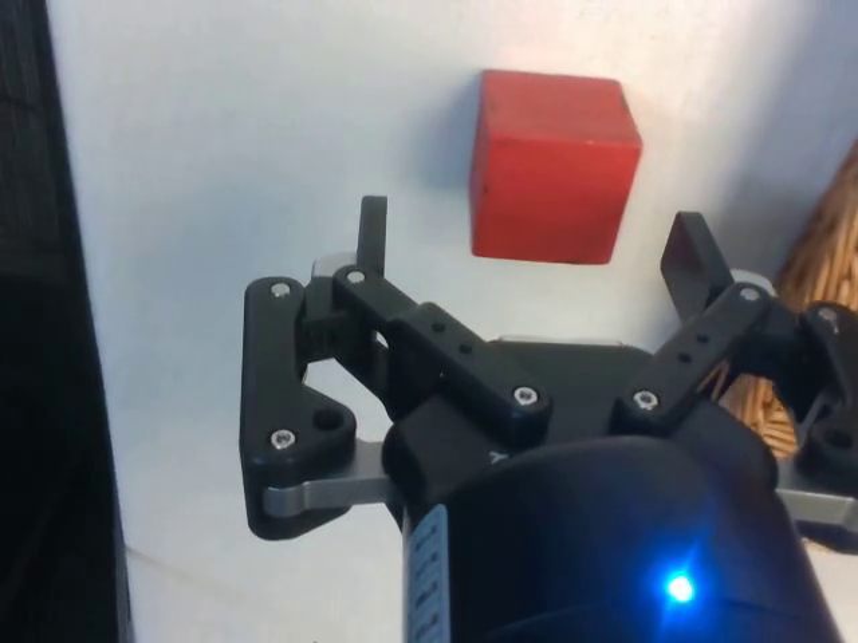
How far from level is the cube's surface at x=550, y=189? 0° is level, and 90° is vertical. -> 1 degree
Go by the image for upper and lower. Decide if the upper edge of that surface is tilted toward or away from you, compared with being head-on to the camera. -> Toward me
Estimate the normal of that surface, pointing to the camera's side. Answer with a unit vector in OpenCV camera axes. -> x=-0.05, y=0.64, z=-0.77
